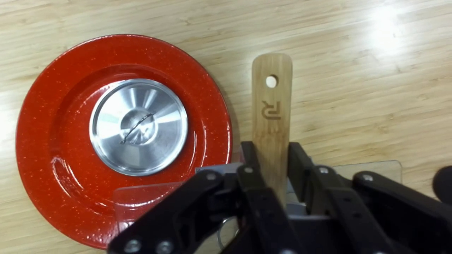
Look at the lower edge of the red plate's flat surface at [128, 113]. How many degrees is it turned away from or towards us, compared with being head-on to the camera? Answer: Towards by 5°.
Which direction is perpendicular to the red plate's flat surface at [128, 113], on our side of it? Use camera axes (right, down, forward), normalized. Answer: (-0.02, -0.03, -1.00)
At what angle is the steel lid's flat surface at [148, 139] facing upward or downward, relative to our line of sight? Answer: Up by 1°.
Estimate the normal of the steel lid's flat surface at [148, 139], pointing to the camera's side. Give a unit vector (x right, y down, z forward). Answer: (0.01, -0.07, -1.00)
